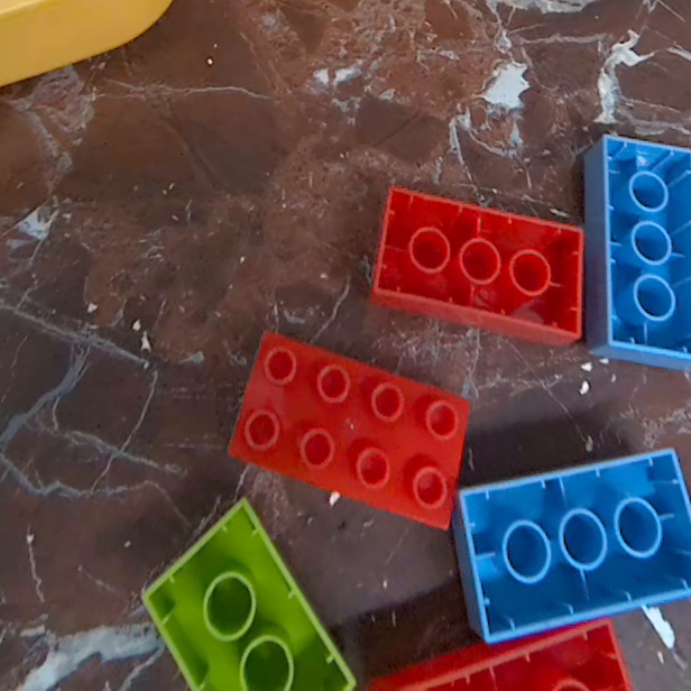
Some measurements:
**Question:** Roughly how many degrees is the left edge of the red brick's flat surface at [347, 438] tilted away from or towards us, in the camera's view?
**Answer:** 5 degrees towards

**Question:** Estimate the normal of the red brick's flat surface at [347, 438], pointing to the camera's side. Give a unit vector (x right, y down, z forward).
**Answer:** [0.09, -0.16, -0.98]

